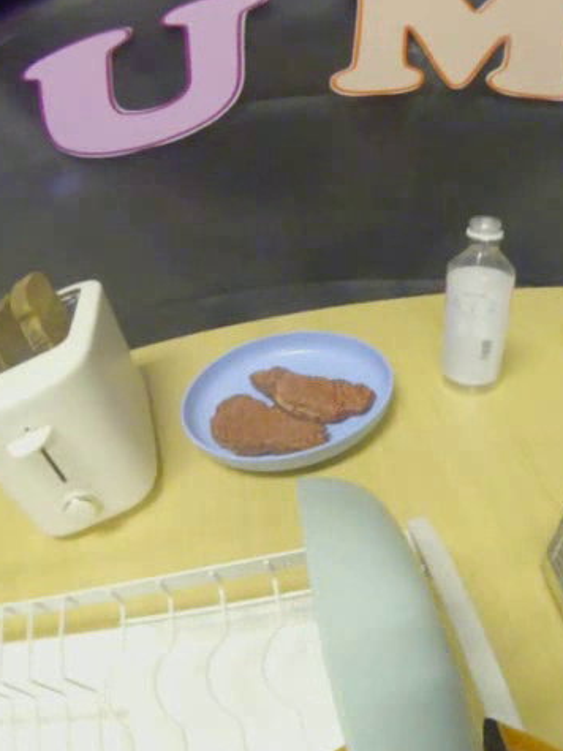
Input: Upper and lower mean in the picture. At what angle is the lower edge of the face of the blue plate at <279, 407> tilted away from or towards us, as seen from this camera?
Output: 50 deg towards
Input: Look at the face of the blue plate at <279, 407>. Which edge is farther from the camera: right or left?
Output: Left
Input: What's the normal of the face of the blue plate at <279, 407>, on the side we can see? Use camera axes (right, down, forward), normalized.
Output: x=-0.22, y=-0.79, z=-0.58
